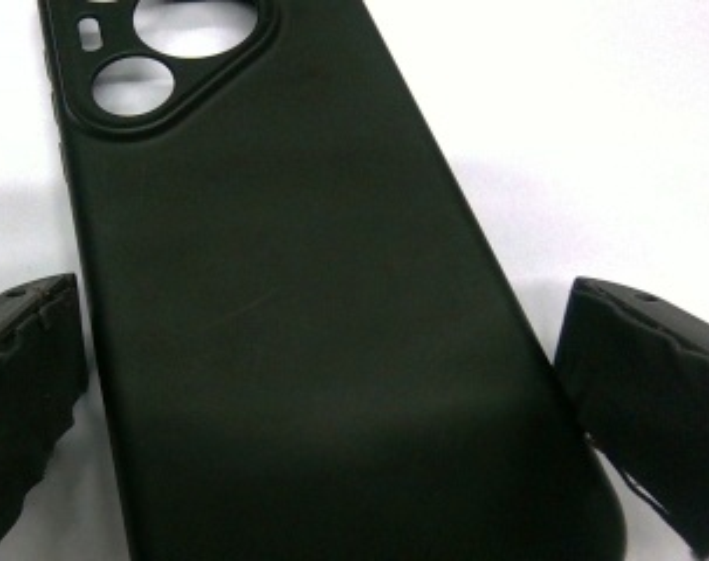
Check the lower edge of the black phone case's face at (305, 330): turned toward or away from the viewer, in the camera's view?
toward
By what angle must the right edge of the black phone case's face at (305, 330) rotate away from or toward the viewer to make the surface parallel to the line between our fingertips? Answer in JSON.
{"turn": "toward", "degrees": 2}
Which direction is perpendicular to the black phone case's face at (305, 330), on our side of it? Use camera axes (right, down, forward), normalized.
(0.18, -0.37, -0.91)
